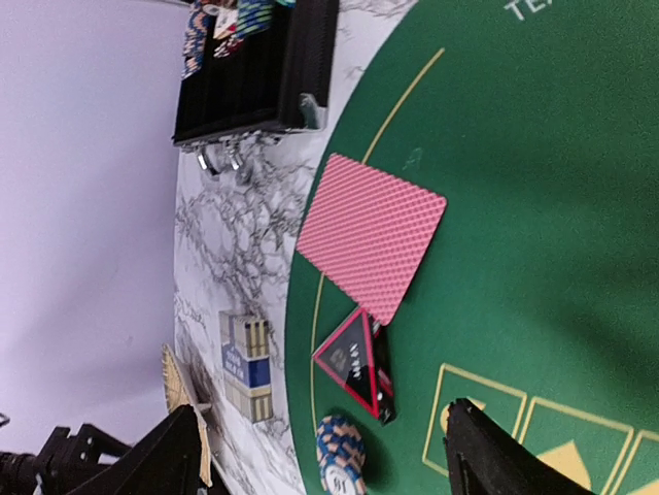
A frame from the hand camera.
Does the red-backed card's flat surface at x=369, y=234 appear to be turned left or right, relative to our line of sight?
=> Left.
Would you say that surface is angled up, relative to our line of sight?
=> Yes.
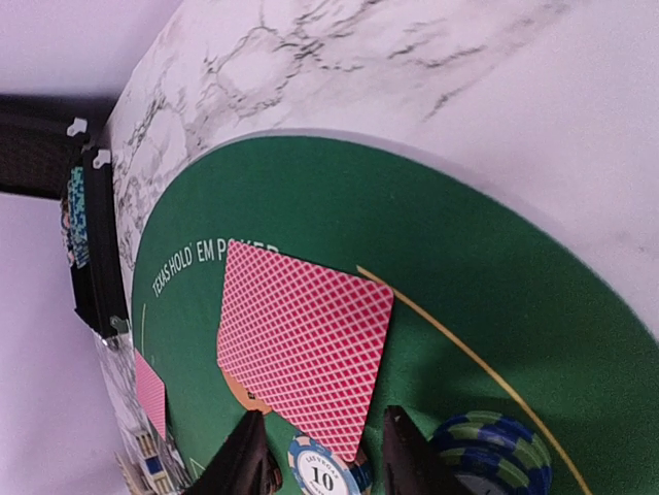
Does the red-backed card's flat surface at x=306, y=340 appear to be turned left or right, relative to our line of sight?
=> Left.
